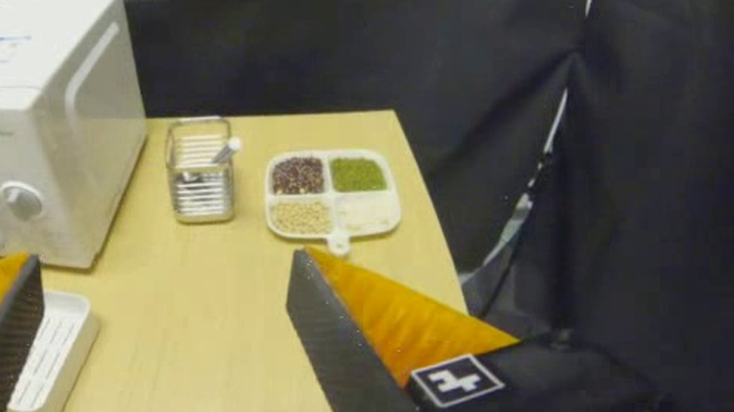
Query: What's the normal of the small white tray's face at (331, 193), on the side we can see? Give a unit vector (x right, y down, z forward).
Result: x=0.10, y=-0.69, z=-0.72
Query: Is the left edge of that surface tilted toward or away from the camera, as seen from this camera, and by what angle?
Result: 4 degrees toward the camera
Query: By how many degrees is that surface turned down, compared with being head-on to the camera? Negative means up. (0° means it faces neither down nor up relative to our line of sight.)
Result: -45
